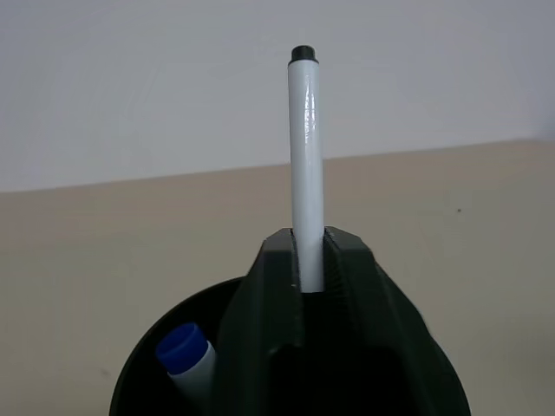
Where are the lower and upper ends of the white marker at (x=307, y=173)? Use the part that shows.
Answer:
(x=311, y=292) and (x=301, y=46)
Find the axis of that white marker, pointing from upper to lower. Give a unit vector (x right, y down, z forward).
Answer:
(0.03, 0.99, -0.13)
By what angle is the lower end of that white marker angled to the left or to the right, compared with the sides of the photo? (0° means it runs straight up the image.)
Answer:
2 degrees to the right
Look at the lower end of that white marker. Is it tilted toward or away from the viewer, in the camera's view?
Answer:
toward the viewer
